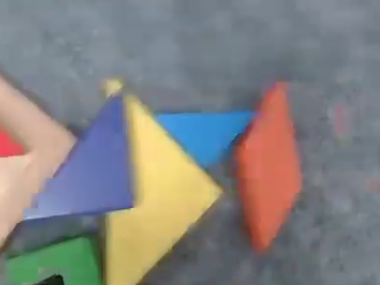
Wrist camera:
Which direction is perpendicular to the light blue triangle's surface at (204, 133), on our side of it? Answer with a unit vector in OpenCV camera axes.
x=0.35, y=-0.14, z=-0.92
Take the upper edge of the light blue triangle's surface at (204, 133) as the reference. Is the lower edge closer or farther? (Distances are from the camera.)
closer
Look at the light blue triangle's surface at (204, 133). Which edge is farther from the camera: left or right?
the right edge
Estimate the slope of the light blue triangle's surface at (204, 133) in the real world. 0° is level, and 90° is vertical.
3°
